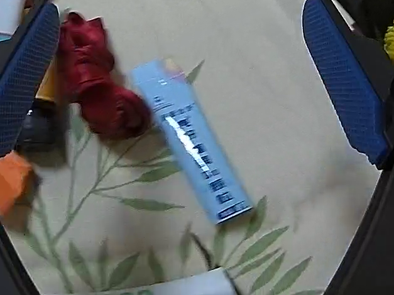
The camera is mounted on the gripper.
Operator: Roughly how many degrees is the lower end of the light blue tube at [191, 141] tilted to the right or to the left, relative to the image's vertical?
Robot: 29° right
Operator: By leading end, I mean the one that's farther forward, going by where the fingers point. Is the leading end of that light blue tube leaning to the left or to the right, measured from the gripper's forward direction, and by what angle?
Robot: 25° left
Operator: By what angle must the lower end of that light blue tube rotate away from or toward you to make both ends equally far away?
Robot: turn it 20° away from me
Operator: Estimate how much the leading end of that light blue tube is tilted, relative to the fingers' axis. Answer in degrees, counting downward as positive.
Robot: -18
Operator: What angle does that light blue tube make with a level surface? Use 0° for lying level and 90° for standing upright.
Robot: 7°
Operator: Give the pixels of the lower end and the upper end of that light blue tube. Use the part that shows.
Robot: [236, 218] and [150, 60]
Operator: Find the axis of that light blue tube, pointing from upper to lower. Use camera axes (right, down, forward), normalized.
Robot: (0.44, 0.85, -0.30)
